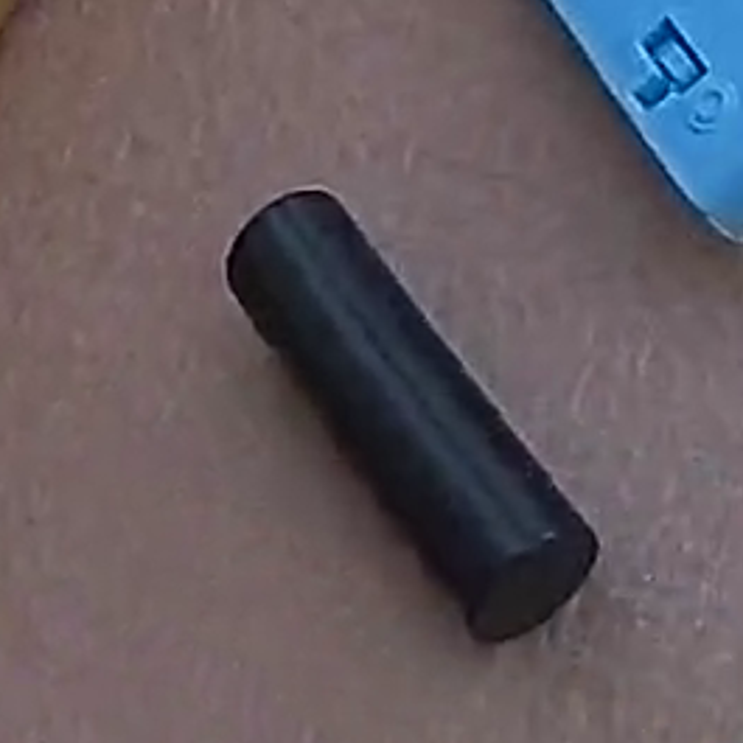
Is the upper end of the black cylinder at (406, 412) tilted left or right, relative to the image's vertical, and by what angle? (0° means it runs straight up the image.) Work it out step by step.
Ends: upper (271, 200); lower (552, 617)
Result: Left by 34 degrees

